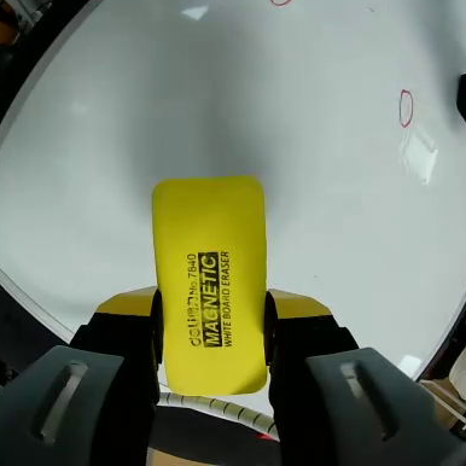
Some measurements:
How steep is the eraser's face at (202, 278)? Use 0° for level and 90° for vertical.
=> 11°
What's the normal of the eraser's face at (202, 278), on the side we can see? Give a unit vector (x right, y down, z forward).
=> x=0.06, y=-0.01, z=-1.00
